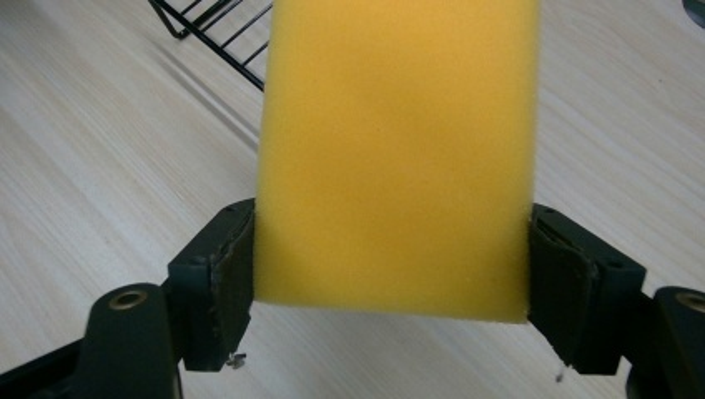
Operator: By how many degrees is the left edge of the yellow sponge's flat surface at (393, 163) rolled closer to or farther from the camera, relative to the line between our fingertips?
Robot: Farther by 4°
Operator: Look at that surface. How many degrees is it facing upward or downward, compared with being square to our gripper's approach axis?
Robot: Up by 19°
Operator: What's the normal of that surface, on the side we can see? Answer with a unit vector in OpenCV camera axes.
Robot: x=-0.05, y=-0.01, z=-1.00
